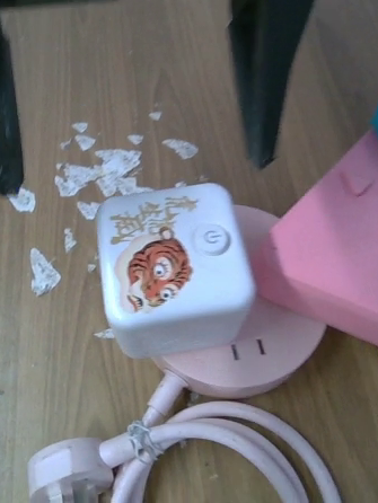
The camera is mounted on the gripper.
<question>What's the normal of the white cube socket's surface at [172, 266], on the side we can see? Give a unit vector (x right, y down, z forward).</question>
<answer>[0.03, -0.42, -0.91]</answer>
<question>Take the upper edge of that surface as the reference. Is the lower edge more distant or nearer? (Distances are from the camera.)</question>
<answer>Nearer</answer>
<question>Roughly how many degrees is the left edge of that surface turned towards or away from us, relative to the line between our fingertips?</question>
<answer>Towards by 1 deg</answer>
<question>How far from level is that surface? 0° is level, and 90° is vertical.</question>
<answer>7 deg</answer>
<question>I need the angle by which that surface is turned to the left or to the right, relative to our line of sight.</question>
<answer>0 deg</answer>
